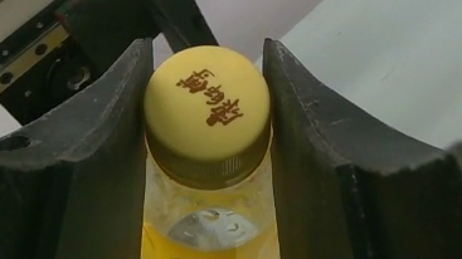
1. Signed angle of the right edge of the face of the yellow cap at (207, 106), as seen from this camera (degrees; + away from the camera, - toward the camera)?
-3
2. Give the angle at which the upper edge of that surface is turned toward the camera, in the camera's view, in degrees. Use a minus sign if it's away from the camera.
-22
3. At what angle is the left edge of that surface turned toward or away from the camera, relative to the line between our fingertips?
1 degree away from the camera
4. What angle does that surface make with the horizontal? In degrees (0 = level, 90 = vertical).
43 degrees
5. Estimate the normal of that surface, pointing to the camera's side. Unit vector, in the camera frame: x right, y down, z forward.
x=-0.01, y=-0.33, z=-0.94
